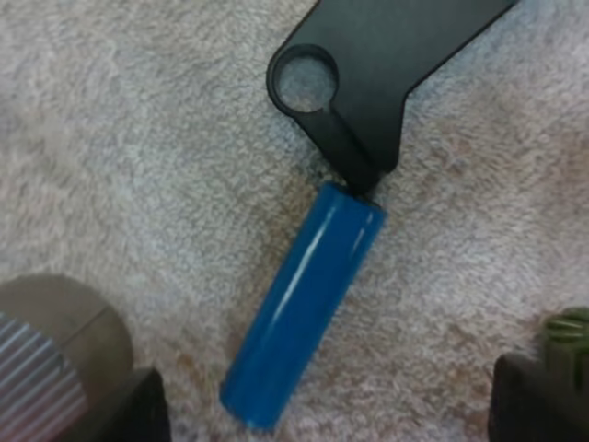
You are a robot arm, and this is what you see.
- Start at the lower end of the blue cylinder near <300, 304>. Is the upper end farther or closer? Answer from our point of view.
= Closer
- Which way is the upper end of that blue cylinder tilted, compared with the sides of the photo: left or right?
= Right
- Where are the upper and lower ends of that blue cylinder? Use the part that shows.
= <355, 194> and <241, 422>
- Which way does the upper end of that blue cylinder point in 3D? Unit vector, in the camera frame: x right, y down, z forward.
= x=0.43, y=-0.89, z=-0.17
